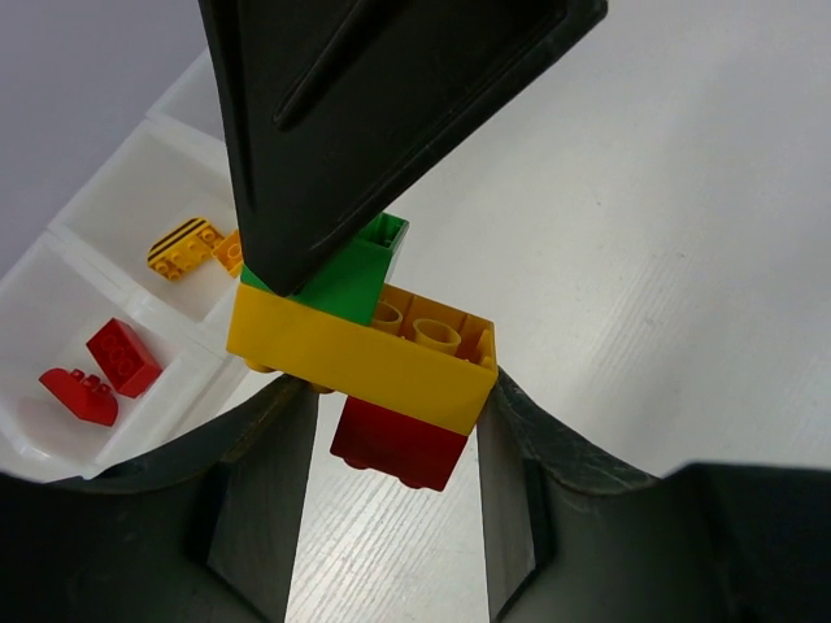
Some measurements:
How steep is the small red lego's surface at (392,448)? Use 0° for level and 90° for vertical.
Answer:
41°
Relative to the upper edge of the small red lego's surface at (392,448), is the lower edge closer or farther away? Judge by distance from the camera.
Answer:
farther away
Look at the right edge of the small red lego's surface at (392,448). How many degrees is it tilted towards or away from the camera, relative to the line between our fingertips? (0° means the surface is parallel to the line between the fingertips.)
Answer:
8° towards
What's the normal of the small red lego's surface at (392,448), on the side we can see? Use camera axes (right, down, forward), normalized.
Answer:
(-0.14, 0.31, -0.94)
